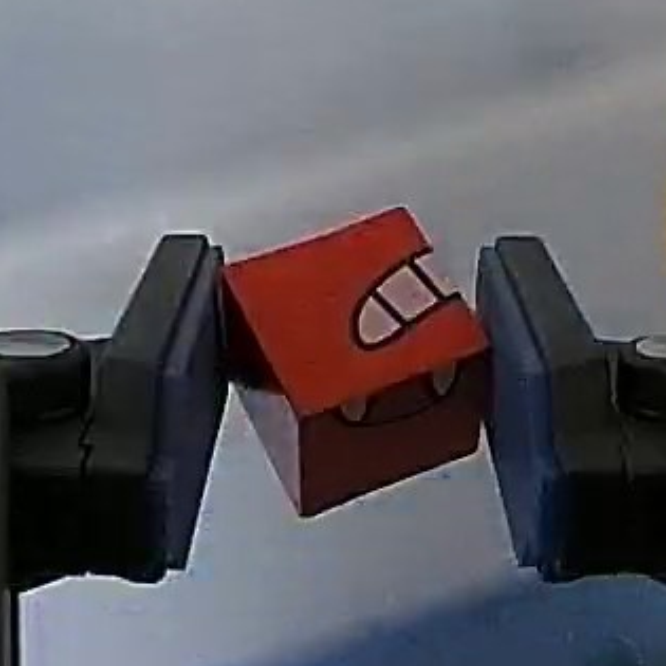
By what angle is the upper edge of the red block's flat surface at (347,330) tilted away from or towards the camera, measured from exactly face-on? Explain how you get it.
Normal (right, down, forward): [-0.03, -0.60, -0.80]
Result: 37 deg away

